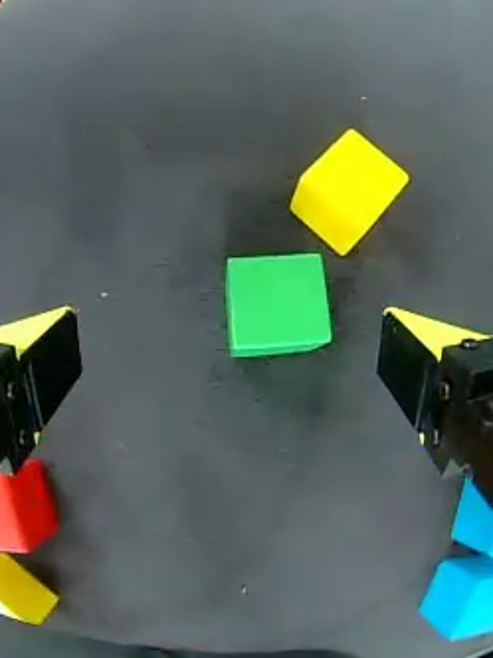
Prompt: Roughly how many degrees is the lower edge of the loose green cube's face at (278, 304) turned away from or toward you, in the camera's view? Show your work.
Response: Normal (right, down, forward): (0.05, -0.12, -0.99)
Result: 10° toward

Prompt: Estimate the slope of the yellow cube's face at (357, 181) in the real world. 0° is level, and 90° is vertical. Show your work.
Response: Normal (right, down, forward): (0.04, -0.04, -1.00)
Up: (0.05, -0.12, -0.99)
Result: 4°

